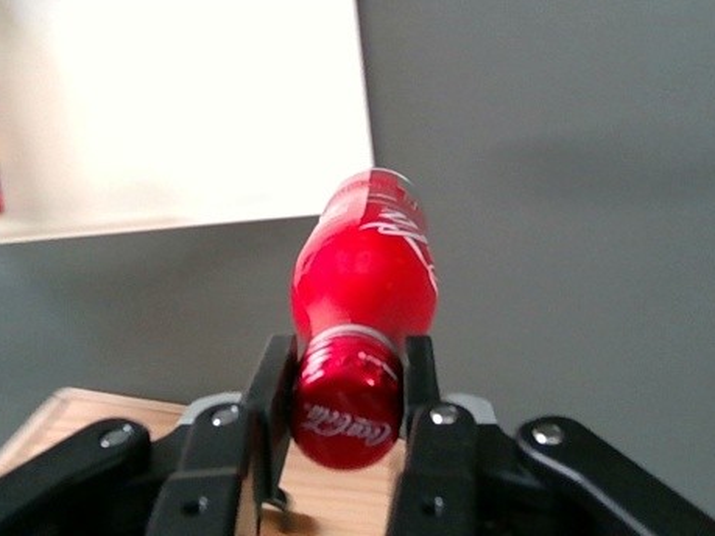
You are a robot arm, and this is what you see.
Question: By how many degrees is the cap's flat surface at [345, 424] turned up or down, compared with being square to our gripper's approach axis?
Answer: Down by 2°.

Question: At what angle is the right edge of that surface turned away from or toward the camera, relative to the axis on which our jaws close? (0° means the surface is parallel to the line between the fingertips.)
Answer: Toward the camera by 3°.

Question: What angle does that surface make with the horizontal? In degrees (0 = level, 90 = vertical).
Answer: 6°.

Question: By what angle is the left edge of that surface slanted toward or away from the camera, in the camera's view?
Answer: Away from the camera by 7°.

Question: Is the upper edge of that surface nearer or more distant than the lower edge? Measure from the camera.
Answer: Nearer.

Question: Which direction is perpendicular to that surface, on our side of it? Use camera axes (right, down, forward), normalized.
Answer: (-0.09, 0.32, -0.94)

